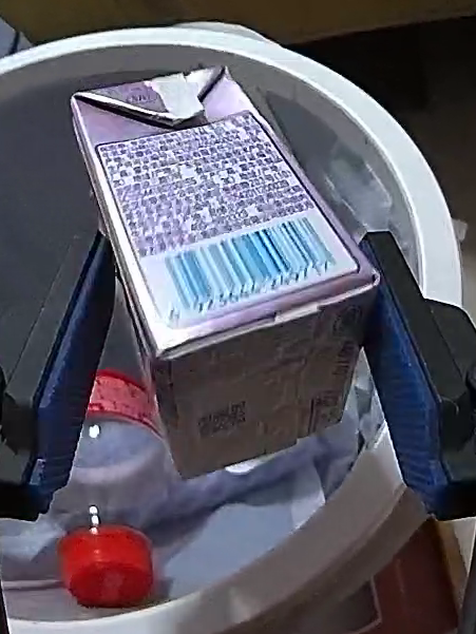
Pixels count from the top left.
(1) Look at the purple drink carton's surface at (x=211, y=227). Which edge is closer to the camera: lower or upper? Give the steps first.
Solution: Normal (right, down, forward): [-0.01, -0.56, -0.83]
Result: Lower
